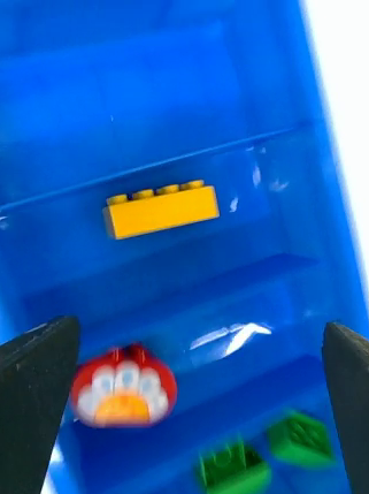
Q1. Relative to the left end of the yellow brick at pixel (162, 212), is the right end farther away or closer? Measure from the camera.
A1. Farther away

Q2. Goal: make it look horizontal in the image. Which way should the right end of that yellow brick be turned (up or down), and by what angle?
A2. Turn it down by 12°

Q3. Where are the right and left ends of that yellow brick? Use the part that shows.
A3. (216, 201) and (106, 224)

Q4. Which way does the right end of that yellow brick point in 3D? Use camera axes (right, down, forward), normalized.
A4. (0.93, -0.23, 0.28)

